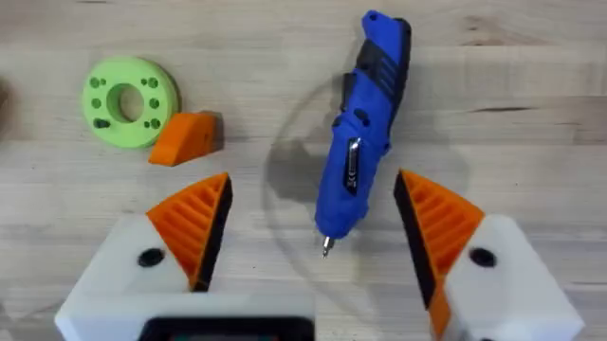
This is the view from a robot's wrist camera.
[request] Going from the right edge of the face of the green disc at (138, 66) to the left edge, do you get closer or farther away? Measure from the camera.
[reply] farther away
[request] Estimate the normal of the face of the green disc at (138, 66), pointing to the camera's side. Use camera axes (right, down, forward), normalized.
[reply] [-0.08, 0.17, -0.98]
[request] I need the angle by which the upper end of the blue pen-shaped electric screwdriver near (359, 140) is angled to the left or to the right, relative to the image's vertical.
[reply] to the right by 17°
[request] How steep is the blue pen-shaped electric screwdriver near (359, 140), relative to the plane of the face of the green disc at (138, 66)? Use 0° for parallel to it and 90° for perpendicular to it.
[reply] 3°
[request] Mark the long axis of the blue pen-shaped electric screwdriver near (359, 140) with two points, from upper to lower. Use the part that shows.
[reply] (396, 16) and (324, 256)
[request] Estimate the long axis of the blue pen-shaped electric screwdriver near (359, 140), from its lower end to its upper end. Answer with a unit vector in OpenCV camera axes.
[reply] [0.27, -0.95, -0.13]
